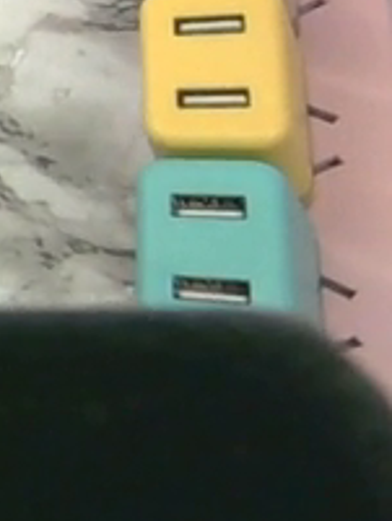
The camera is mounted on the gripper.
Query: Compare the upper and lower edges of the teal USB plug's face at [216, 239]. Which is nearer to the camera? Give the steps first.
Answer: Normal (right, down, forward): [-0.14, -0.29, -0.94]
Result: Lower
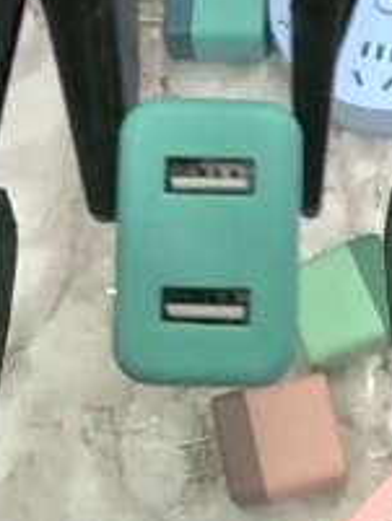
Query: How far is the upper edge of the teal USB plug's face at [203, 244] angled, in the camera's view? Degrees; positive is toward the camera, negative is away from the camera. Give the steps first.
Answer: Normal (right, down, forward): [0.00, 0.01, -1.00]
Result: 0
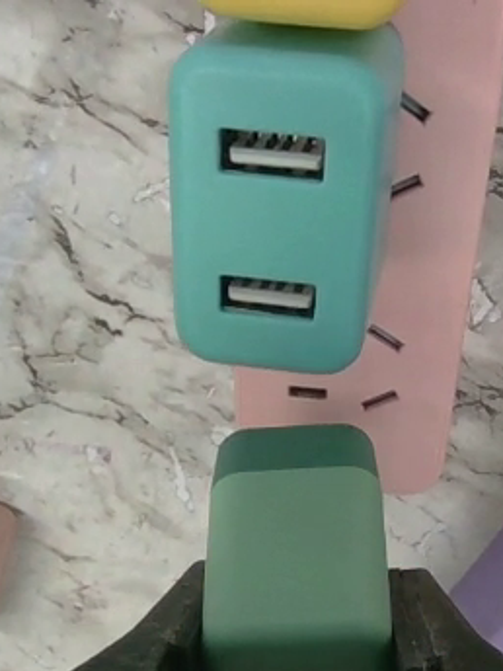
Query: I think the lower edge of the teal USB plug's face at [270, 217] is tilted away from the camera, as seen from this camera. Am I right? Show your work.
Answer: Normal (right, down, forward): [-0.18, 0.42, -0.89]
Result: Yes
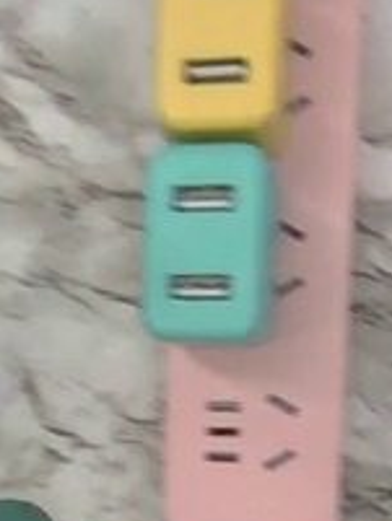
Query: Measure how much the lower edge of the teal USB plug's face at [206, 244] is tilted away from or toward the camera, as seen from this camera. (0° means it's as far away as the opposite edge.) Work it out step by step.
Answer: Normal (right, down, forward): [-0.12, -0.08, -0.99]
Result: 5 degrees toward
